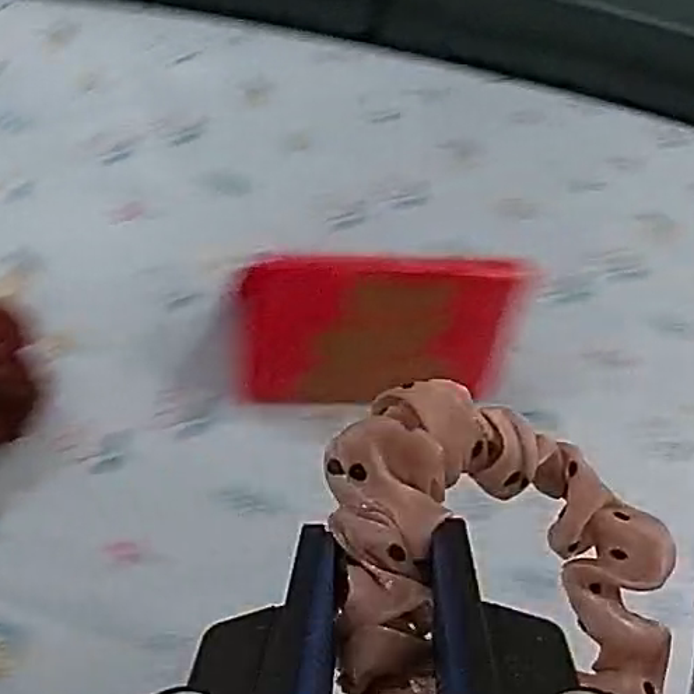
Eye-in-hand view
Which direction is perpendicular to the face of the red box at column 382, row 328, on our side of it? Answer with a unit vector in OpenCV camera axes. x=0.21, y=0.48, z=-0.85
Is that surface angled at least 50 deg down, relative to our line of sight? No.
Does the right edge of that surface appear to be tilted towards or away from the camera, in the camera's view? Away.
